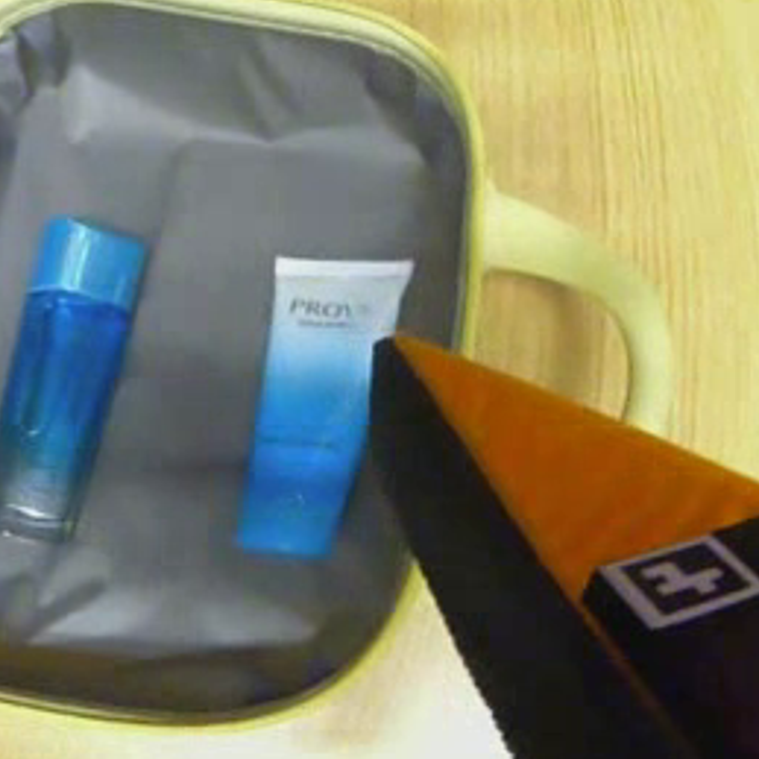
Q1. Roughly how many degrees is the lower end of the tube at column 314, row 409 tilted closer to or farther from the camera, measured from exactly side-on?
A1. Closer by 13 deg.

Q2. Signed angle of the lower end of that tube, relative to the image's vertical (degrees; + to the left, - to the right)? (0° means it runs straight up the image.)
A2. 10

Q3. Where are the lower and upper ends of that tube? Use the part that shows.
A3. column 284, row 558 and column 337, row 256

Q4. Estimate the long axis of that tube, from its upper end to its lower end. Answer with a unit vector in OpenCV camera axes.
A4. (-0.08, 0.96, -0.26)

